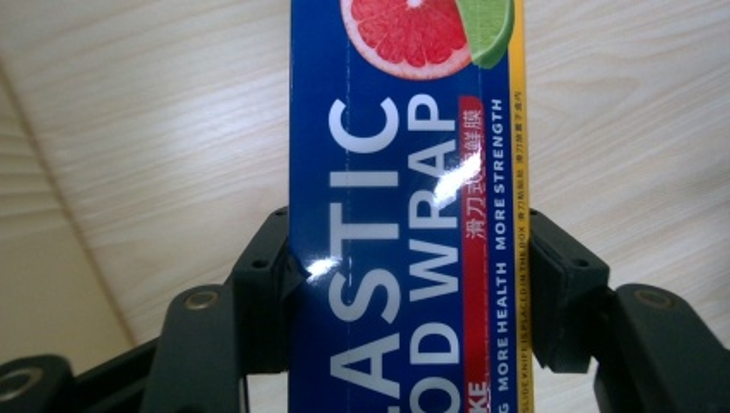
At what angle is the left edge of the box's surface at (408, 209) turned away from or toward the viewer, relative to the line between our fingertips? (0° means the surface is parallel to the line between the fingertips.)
2 degrees toward
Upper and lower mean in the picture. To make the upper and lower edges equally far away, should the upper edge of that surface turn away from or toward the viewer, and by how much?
turn it 4 degrees toward the viewer
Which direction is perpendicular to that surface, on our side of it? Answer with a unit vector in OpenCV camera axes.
x=0.04, y=-0.07, z=-1.00
